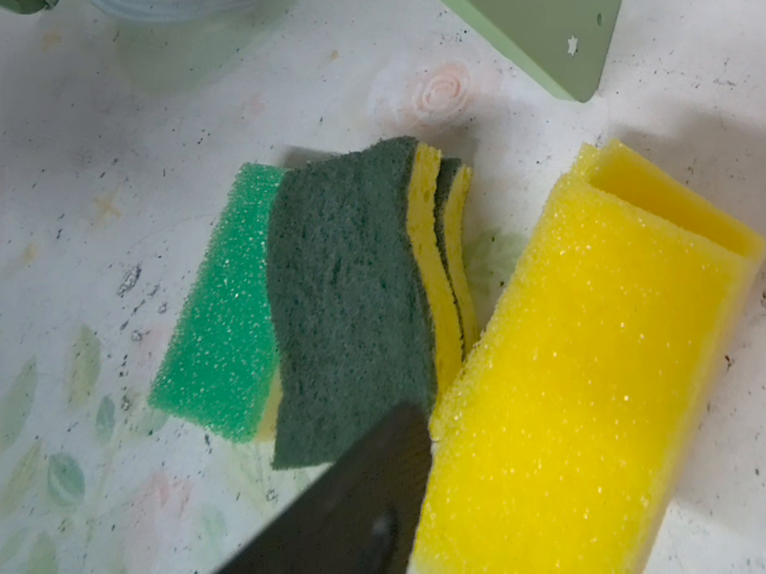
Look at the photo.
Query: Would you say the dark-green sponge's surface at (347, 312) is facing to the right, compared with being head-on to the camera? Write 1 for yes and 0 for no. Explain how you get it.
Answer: Normal (right, down, forward): x=-0.65, y=-0.09, z=-0.75
Result: 0
